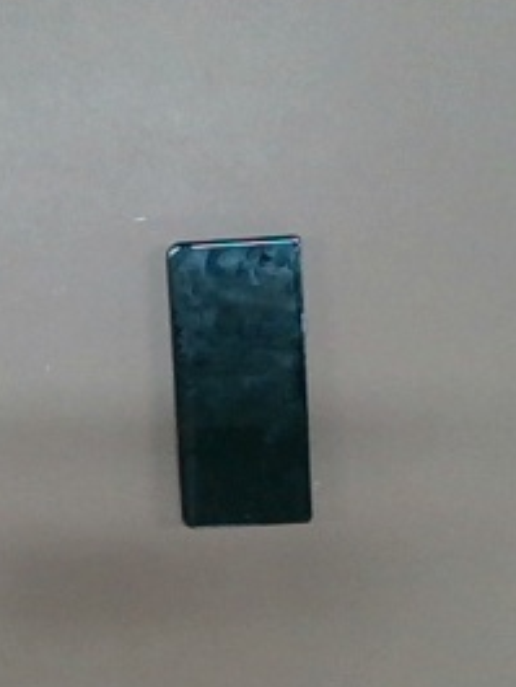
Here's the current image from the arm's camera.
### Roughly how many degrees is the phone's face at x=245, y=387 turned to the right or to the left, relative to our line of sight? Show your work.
Normal (right, down, forward): [0.13, 0.09, -0.99]
Result: To the right by 7 degrees.

